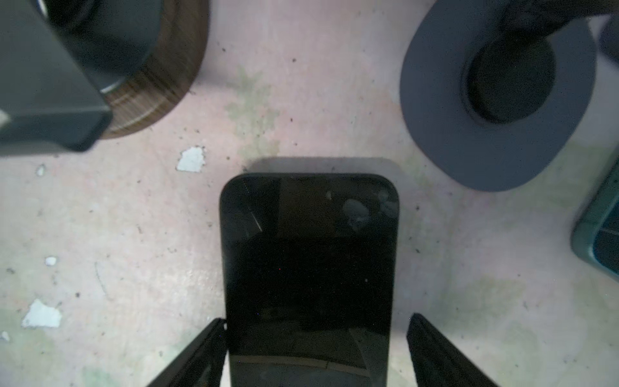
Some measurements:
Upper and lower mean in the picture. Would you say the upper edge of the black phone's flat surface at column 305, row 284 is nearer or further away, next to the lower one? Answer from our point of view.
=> Nearer.
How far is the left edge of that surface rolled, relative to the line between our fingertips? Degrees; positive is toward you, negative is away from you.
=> 2
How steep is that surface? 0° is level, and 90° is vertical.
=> 1°.
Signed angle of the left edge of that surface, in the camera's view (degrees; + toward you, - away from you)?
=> 0
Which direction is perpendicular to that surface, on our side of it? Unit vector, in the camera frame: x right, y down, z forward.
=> x=0.02, y=0.10, z=-0.99
